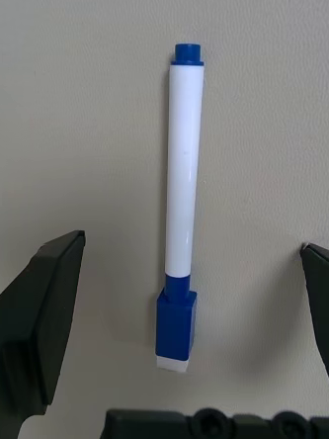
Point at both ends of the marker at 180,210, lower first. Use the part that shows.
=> 173,371 and 187,43
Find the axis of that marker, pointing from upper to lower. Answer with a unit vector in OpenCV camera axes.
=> x=-0.03, y=0.95, z=0.32
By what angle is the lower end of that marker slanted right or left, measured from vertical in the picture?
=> Left by 2 deg.
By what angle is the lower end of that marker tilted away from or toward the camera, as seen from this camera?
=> Away by 21 deg.
